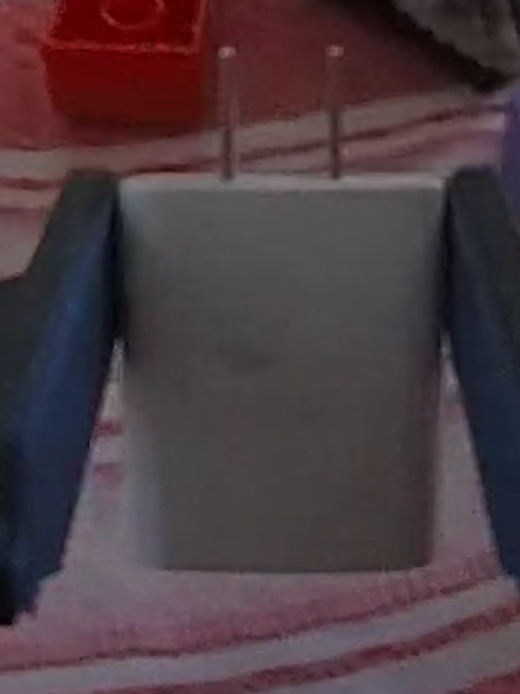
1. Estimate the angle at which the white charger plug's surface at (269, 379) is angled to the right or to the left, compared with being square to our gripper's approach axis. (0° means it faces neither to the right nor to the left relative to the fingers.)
to the left by 2 degrees
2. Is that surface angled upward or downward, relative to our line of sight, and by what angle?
downward by 18 degrees
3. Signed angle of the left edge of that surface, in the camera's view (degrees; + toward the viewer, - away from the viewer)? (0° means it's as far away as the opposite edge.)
-2
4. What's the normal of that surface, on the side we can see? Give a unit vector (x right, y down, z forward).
(-0.04, 0.28, -0.96)
